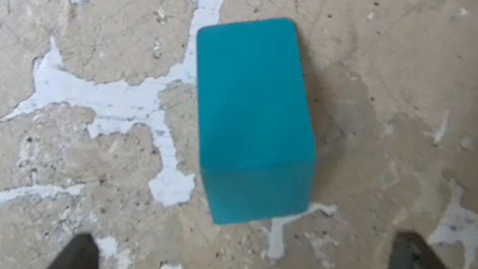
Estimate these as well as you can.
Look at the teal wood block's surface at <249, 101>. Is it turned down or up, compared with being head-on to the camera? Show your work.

Normal (right, down, forward): x=-0.01, y=-0.41, z=-0.91
Result: up

